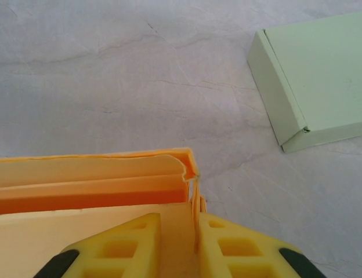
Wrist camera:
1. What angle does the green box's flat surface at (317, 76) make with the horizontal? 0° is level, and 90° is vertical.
0 degrees
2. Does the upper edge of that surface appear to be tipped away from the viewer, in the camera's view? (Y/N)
Y
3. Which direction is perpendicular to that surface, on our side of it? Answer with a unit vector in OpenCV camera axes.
[0.00, -0.33, -0.94]
